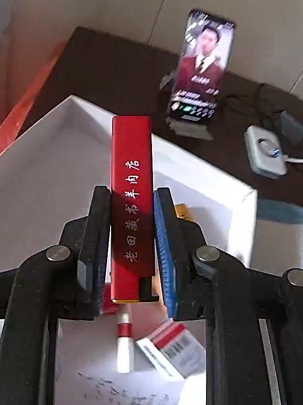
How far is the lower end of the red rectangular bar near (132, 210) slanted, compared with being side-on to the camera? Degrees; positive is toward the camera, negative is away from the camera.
15
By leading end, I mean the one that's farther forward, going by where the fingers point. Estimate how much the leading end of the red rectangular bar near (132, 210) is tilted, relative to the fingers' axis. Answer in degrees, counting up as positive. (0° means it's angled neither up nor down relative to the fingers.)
45
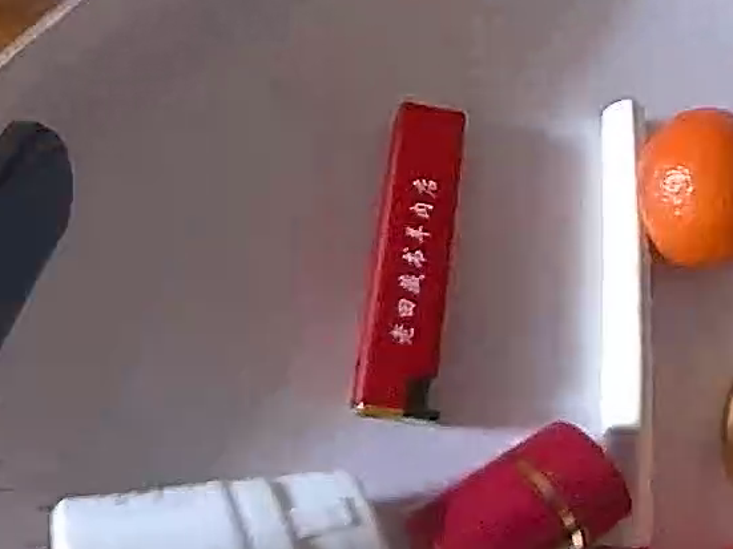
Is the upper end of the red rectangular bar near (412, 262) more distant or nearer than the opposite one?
more distant
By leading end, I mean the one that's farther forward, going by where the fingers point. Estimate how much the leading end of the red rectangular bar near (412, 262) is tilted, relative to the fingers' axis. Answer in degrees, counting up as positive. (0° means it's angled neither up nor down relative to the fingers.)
32
